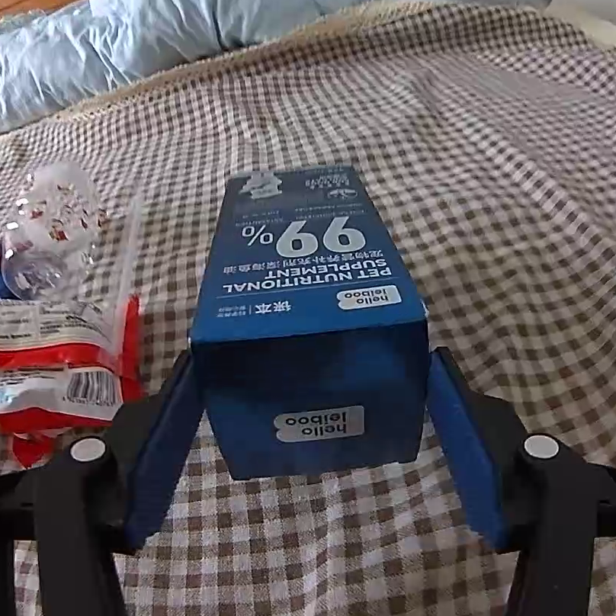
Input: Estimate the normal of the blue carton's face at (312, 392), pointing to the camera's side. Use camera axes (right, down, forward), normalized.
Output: (0.03, 0.48, -0.88)
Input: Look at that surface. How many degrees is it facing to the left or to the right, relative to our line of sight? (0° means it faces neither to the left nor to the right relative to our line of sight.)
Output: right by 3 degrees
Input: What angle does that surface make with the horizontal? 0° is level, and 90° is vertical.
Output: 73 degrees
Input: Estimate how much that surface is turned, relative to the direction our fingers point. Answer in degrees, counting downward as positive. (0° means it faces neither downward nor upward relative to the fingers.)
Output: 5
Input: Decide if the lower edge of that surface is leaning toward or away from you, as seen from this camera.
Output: away
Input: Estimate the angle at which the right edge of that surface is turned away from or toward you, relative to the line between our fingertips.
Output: away by 2 degrees
